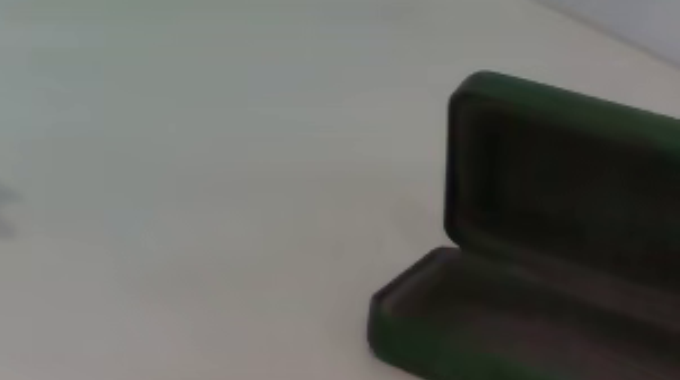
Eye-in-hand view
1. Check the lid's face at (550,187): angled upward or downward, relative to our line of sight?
Down.
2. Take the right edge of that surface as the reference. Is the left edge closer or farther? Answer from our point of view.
Farther.
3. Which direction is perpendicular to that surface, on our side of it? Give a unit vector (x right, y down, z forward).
[-0.48, 0.26, -0.84]
